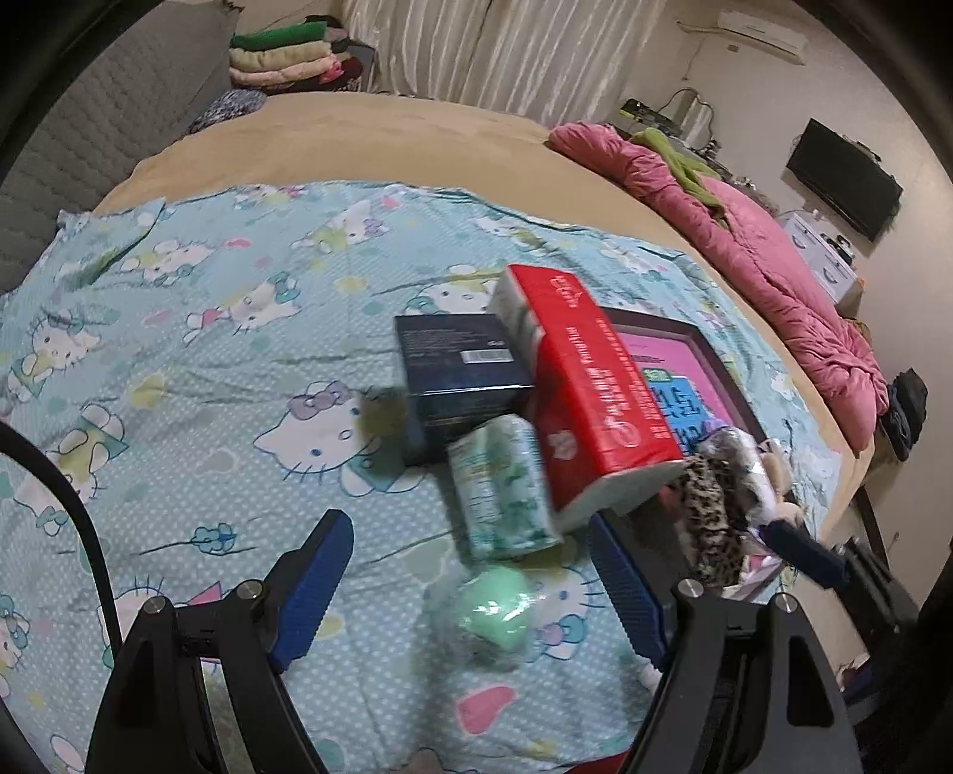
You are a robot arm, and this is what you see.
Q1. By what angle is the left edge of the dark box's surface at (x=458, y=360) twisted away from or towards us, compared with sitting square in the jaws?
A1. 10° towards

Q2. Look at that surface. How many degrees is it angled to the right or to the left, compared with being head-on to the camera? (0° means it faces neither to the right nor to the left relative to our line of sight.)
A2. 13° right

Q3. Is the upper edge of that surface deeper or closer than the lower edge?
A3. Deeper

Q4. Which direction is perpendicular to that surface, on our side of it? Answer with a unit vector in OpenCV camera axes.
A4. x=0.19, y=-0.66, z=-0.72

